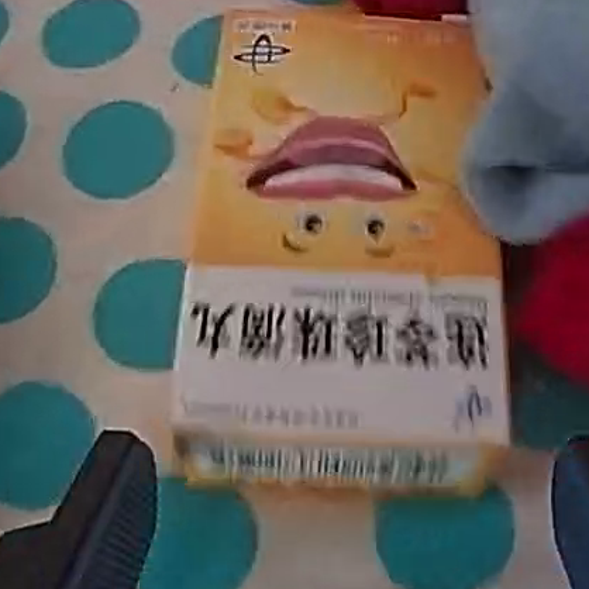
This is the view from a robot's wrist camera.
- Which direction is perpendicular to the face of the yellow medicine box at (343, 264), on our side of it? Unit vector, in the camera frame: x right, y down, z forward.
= (-0.01, -0.44, -0.90)
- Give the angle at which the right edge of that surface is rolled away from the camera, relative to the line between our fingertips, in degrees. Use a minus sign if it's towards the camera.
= 2
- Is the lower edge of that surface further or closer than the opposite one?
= Closer.
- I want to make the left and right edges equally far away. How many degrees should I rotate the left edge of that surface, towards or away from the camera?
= Turn it 3 degrees away from the camera.
